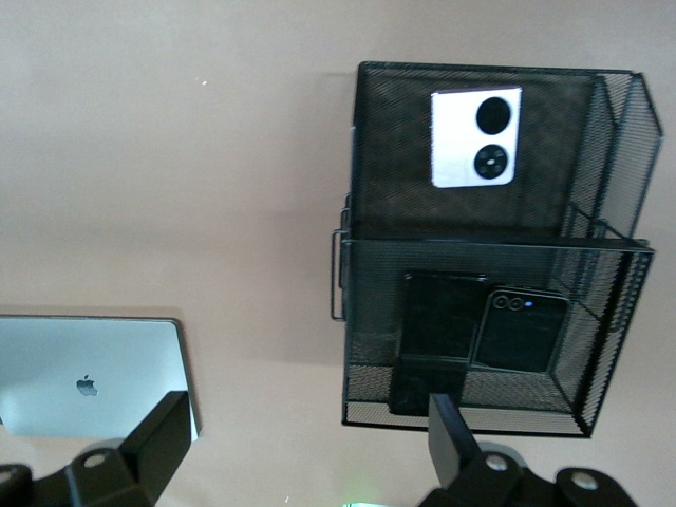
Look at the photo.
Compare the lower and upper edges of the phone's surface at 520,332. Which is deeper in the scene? The lower edge
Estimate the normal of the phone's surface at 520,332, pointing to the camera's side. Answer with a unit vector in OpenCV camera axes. (-0.08, 0.33, -0.94)
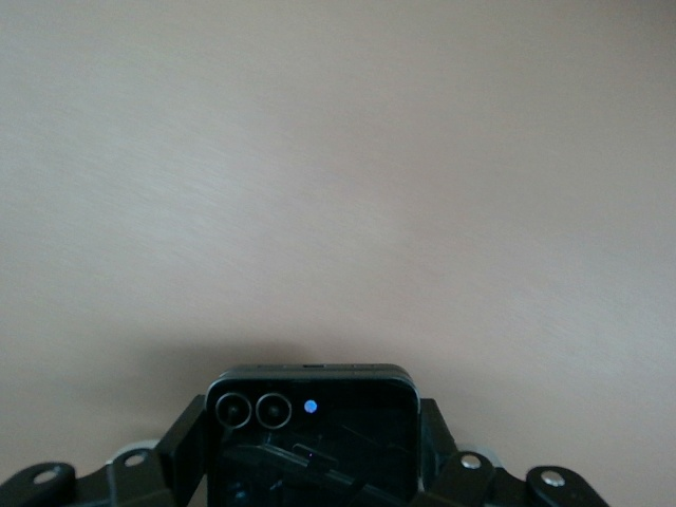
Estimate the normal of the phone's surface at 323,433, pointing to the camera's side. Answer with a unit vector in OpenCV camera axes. (0.02, -0.09, -1.00)
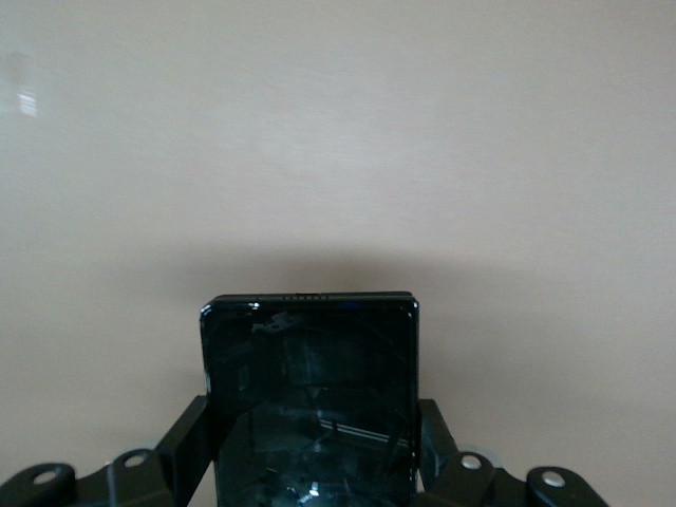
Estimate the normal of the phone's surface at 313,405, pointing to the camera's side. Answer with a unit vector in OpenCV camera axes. (-0.05, 0.08, -1.00)
